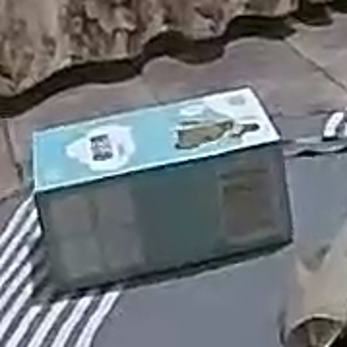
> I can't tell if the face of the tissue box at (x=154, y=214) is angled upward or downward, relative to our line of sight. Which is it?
Down
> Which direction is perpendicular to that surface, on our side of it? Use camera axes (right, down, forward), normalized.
(0.10, 0.29, -0.95)
